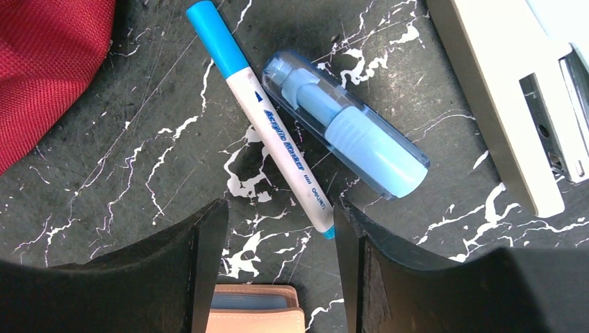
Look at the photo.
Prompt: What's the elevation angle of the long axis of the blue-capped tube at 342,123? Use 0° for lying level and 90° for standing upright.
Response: 8 deg

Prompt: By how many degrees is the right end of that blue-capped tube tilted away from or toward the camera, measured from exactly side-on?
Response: 4 deg away

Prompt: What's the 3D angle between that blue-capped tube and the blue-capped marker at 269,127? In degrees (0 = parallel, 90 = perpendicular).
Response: 21 deg

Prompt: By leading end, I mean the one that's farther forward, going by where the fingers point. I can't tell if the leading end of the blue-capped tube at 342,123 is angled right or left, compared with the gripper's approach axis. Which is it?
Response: left

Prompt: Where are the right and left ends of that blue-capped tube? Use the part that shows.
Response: 417,186 and 268,60

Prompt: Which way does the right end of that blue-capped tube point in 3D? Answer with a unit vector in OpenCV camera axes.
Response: [0.77, 0.64, 0.03]

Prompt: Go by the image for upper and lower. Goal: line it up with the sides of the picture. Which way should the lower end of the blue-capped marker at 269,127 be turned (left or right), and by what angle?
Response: turn it 31 deg left

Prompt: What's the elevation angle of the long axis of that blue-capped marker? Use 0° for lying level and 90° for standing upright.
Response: 6 deg

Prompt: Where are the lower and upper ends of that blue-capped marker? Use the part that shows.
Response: 334,236 and 196,3

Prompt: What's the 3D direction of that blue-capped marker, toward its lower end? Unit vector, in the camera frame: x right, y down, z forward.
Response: [0.50, 0.84, 0.19]

